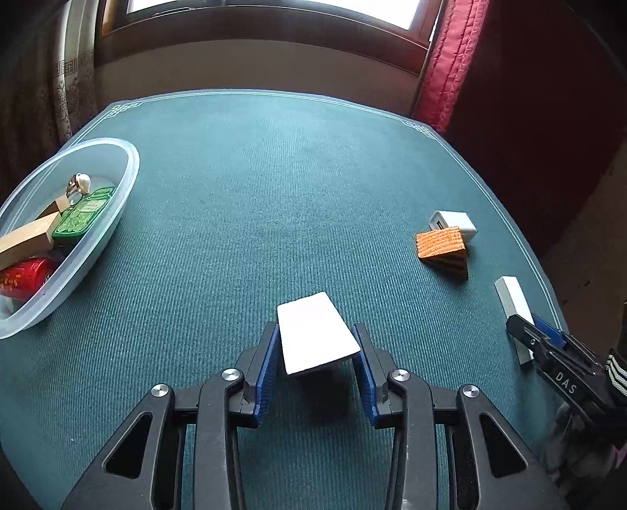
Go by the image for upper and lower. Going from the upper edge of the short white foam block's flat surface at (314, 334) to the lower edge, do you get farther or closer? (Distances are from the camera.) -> closer
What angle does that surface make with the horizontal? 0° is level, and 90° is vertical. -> 35 degrees
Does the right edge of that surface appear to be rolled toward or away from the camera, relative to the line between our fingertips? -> toward
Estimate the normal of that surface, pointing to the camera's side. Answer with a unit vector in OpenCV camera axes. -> [-0.20, -0.88, -0.42]
